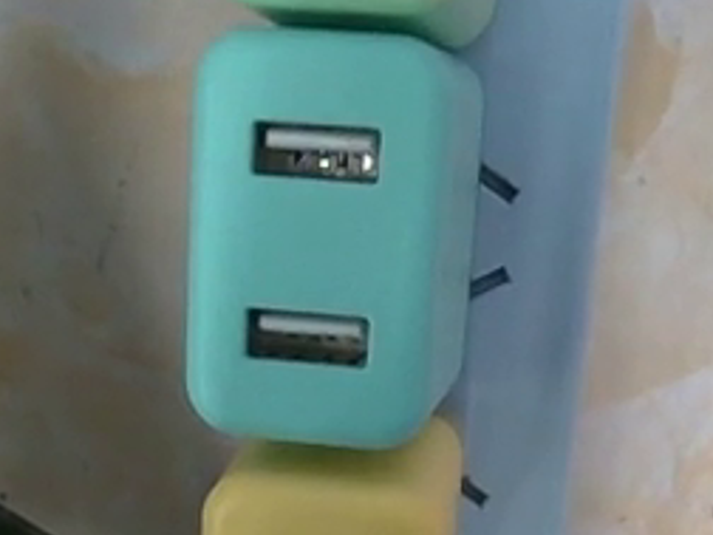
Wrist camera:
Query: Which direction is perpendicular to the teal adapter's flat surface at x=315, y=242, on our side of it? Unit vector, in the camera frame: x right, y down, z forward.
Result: (-0.13, 0.10, -0.99)
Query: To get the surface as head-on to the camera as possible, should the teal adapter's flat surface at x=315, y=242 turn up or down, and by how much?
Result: Turn it up by 5°.
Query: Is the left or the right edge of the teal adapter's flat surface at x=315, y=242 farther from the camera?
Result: The left edge.
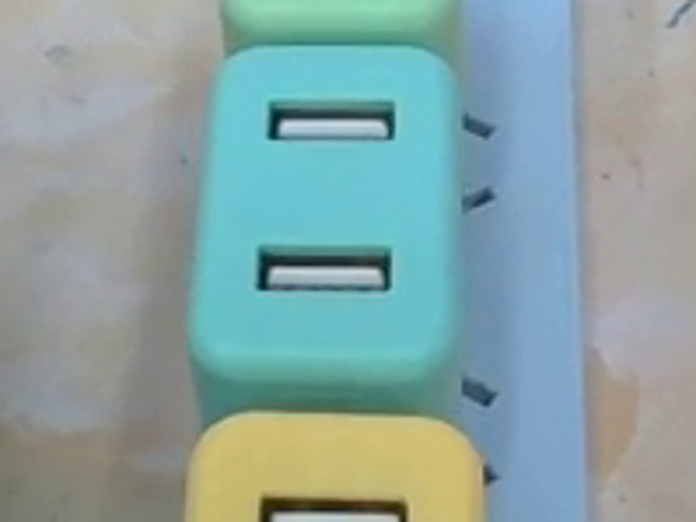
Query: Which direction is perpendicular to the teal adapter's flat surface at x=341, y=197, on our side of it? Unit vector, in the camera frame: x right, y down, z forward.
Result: (-0.03, -0.60, -0.80)
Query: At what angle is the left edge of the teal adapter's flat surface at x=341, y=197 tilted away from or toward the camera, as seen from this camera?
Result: Away from the camera by 3°.
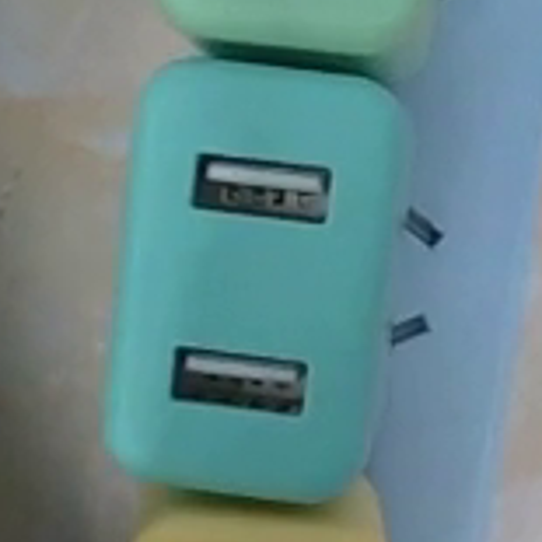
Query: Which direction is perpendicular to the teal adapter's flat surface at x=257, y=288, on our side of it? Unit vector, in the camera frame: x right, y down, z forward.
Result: (-0.12, 0.04, -0.99)
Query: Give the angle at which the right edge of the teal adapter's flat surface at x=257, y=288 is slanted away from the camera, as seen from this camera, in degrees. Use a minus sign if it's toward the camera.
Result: -7
